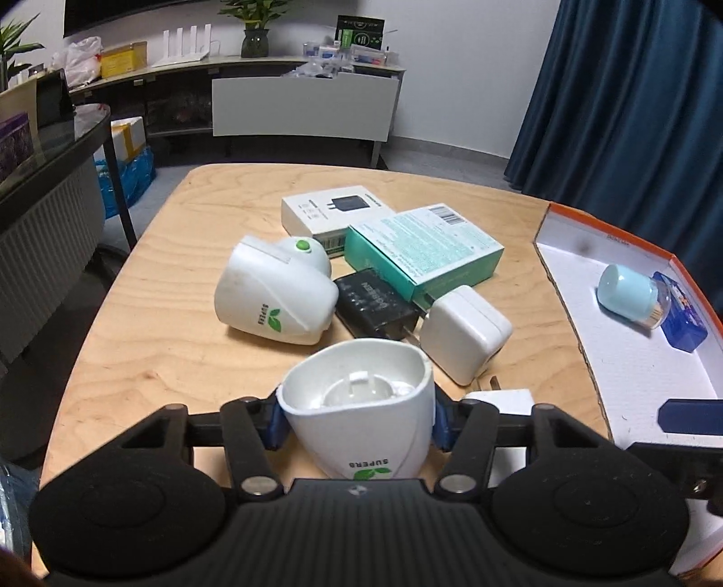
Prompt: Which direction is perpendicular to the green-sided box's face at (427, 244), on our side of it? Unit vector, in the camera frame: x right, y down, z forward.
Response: (0.15, -0.72, -0.68)

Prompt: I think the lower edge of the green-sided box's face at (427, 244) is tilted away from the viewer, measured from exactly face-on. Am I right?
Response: no

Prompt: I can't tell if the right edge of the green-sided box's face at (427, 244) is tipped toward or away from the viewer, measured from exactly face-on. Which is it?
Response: away

